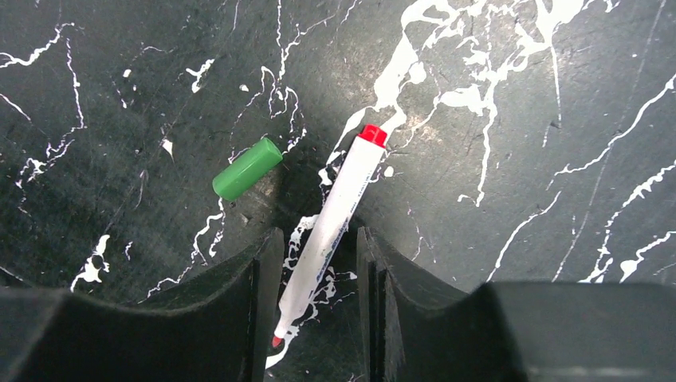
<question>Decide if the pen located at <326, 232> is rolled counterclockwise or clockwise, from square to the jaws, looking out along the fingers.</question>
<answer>Clockwise.</answer>
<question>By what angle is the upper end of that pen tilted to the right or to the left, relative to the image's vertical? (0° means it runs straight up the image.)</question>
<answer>25° to the right.</answer>
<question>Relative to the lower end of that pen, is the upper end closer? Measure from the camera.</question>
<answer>Yes.</answer>
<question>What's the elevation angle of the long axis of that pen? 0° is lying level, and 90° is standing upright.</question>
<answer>1°.</answer>
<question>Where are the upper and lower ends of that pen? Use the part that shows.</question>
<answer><377, 126> and <272, 346></answer>
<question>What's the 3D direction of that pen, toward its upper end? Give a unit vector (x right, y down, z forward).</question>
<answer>x=0.42, y=-0.89, z=-0.19</answer>
